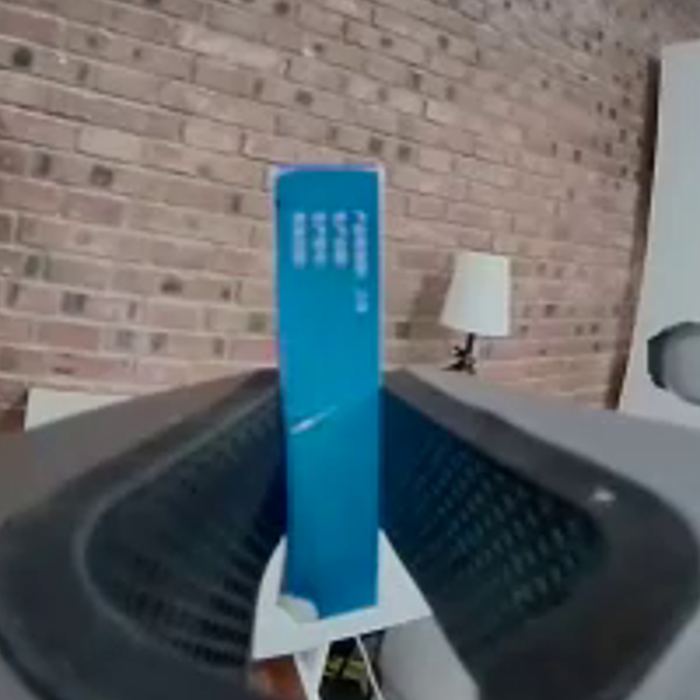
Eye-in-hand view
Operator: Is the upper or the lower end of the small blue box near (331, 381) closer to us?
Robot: upper
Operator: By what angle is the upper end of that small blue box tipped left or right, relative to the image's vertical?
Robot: left by 2 deg
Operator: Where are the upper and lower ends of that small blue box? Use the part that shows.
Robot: (324, 168) and (339, 617)
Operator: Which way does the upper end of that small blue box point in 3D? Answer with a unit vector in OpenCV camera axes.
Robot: x=-0.03, y=-0.96, z=-0.29
